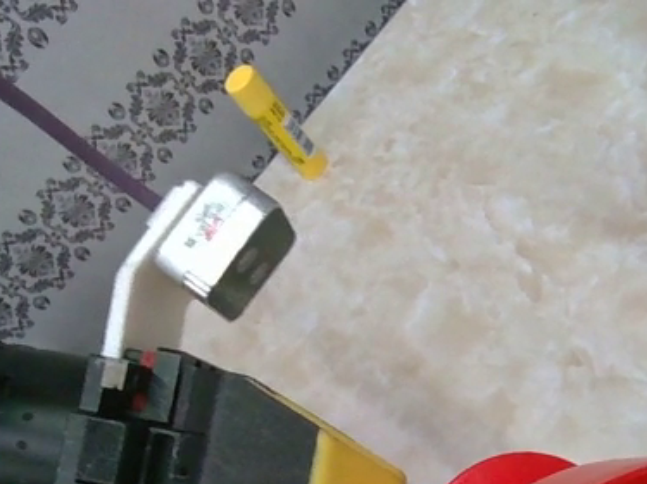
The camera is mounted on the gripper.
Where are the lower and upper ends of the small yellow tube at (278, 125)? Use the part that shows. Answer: (322, 174) and (232, 72)
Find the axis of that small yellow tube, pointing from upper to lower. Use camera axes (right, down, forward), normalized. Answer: (0.54, 0.54, 0.64)
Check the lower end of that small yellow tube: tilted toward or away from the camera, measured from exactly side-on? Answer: Away
